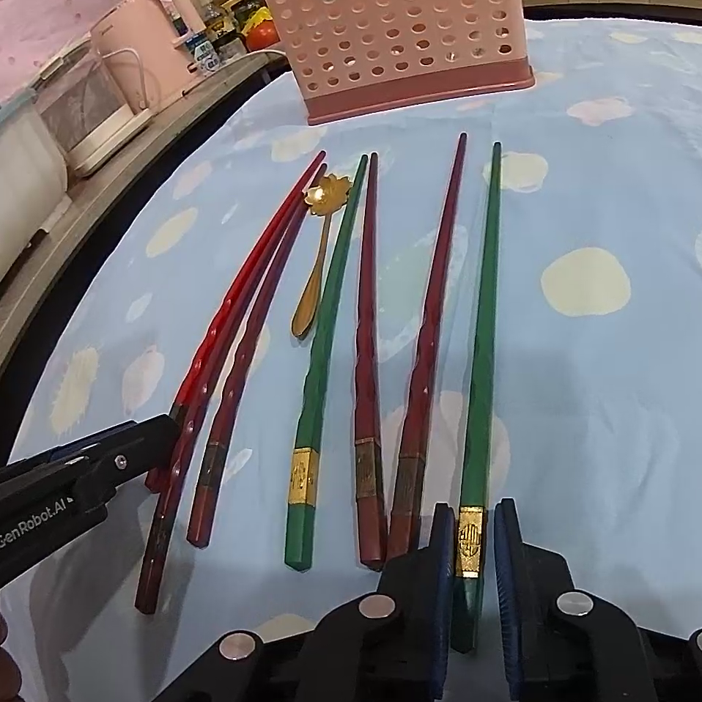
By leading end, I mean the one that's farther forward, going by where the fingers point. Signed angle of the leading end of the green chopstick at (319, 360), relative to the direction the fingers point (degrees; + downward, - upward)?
-44
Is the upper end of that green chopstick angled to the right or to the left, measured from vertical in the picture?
right
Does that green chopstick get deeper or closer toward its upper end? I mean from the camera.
deeper
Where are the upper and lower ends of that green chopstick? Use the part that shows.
(365, 155) and (297, 570)
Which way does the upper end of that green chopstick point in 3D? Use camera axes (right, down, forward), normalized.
(0.09, -0.79, 0.61)
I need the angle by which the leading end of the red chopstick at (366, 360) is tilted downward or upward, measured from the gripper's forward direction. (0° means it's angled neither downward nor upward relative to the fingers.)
up by 43 deg
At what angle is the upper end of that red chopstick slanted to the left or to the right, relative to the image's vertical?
0 deg
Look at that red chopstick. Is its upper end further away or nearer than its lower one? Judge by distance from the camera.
further away
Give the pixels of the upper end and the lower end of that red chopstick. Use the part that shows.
(374, 152) and (374, 569)
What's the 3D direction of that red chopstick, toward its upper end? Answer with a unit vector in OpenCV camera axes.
(0.02, -0.77, 0.64)
